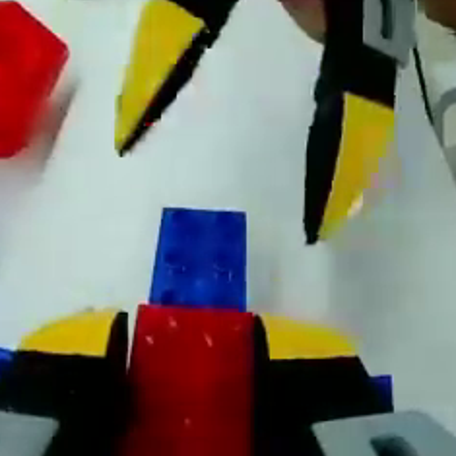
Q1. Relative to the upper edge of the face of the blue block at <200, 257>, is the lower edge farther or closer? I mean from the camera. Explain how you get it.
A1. Normal (right, down, forward): [0.10, -0.60, -0.79]
Result: closer

